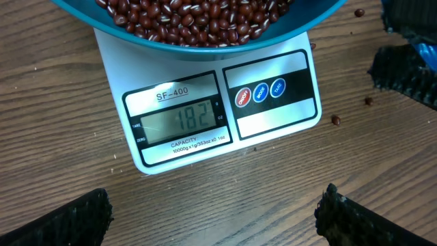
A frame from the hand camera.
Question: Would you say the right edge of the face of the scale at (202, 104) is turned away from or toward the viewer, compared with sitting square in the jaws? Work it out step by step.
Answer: Normal (right, down, forward): [0.15, 0.10, -0.98]
Line between the fingertips: [1.00, 0.01, 0.00]
Result: Away

